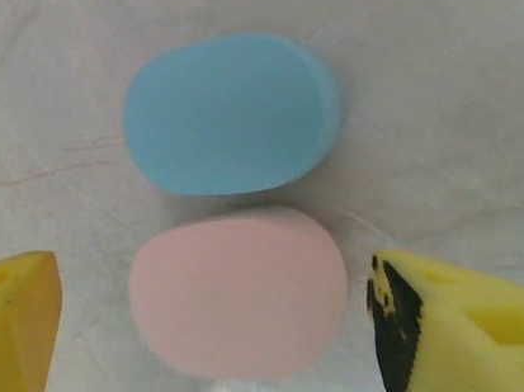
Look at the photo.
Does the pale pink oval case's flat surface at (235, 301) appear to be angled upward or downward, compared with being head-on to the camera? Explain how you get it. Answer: Normal (right, down, forward): (-0.37, 0.21, -0.91)
Result: down
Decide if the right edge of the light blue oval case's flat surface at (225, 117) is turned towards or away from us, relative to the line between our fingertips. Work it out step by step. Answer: Normal (right, down, forward): (-0.37, 0.18, -0.91)
Line between the fingertips: (1.00, -0.02, 0.10)
Result: towards
